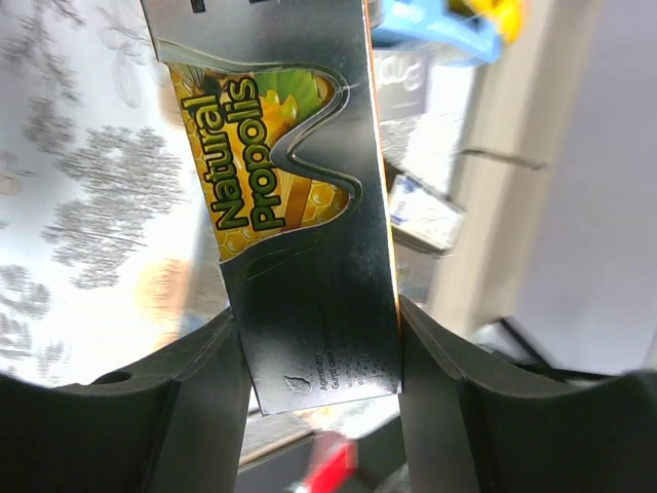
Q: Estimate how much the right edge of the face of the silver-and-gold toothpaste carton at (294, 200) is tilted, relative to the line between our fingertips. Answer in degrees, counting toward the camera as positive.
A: -4
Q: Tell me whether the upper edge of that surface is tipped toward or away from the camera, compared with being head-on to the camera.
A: toward
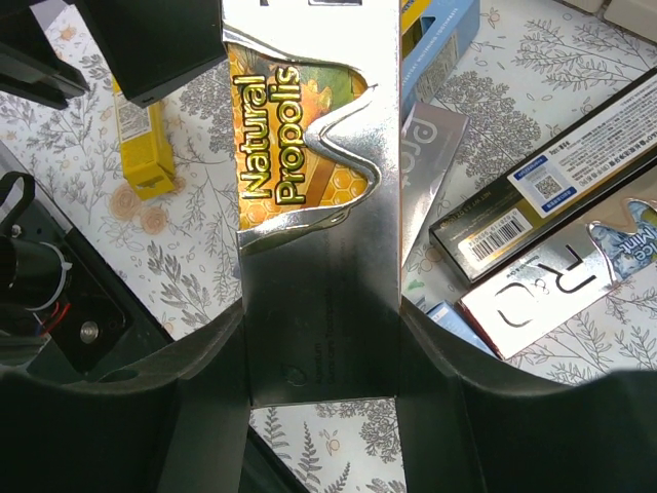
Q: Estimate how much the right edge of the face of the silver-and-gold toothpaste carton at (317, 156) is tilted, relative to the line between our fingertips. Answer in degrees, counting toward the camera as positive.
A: -1
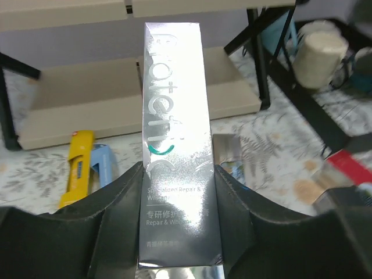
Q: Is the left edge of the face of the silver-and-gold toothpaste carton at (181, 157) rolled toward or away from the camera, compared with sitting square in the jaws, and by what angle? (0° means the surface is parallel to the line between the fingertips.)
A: toward by 4 degrees
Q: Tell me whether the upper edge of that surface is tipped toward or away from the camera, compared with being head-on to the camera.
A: away
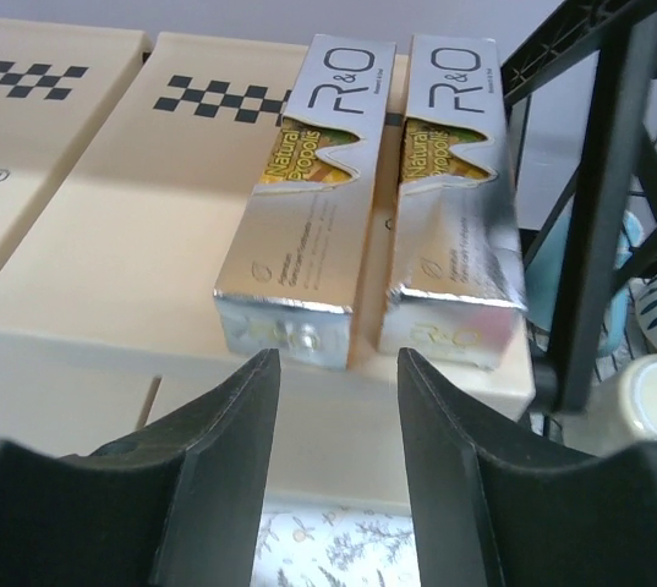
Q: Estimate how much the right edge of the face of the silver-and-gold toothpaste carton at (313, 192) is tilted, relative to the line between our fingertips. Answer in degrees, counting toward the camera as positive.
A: -3
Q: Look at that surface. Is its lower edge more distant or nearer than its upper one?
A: nearer
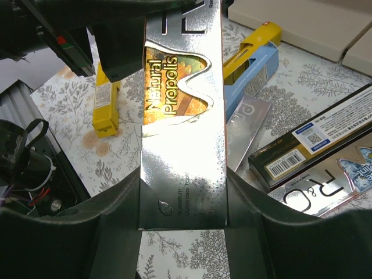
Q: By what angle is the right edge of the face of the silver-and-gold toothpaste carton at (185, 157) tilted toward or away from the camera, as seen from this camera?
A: toward by 2 degrees
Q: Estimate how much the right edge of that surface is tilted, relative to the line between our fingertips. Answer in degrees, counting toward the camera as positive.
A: 2
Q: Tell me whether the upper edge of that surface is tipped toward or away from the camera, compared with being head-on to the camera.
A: away
